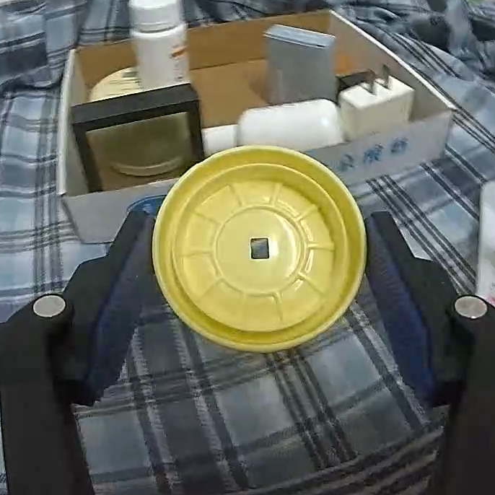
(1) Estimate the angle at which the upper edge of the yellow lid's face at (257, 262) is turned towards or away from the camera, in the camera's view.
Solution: 18 deg away.
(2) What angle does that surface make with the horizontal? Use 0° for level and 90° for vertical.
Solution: 20 deg.
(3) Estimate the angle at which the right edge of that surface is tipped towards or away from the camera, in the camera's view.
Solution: 2 deg away.
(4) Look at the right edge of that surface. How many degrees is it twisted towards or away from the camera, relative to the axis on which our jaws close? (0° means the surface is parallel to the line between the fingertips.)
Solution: 1 deg away.
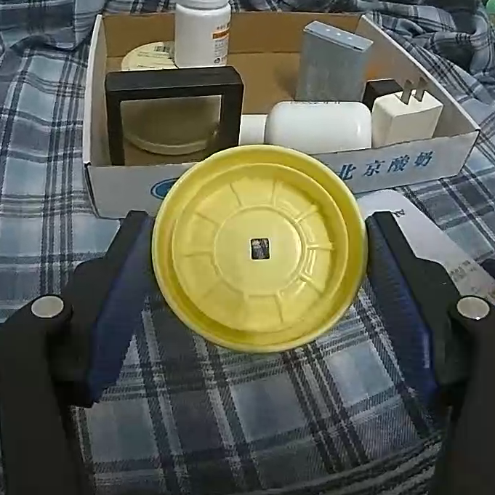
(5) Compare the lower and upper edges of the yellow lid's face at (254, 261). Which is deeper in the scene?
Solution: Upper.
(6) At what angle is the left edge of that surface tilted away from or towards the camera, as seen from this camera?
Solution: 3 deg towards.
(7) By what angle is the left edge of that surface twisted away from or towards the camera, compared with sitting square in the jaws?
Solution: 3 deg towards.
